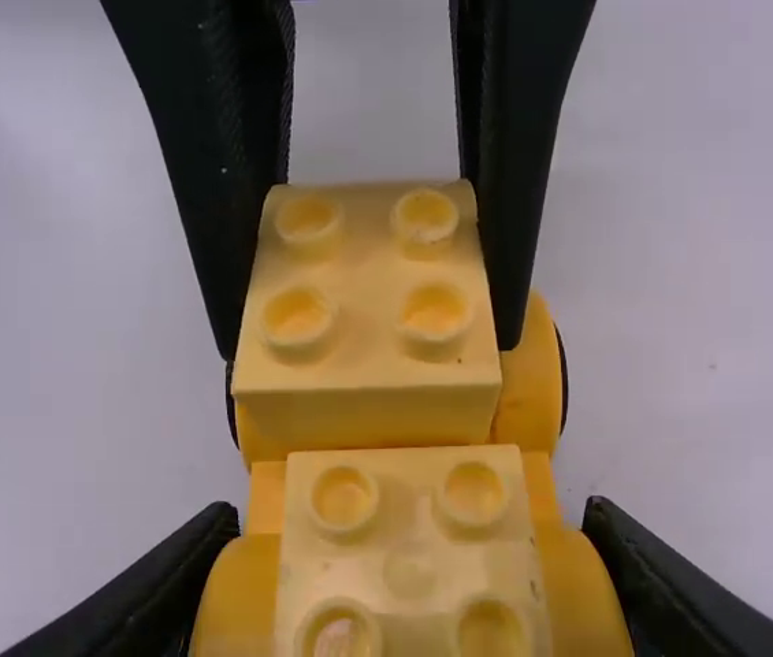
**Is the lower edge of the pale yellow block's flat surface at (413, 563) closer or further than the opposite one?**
closer

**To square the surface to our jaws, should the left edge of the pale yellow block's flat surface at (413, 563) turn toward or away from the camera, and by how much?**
turn it 1 degree away from the camera

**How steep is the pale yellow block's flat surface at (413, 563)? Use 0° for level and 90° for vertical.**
1 degree

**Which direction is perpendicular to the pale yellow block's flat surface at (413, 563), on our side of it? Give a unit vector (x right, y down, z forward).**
(-0.02, -0.57, -0.82)

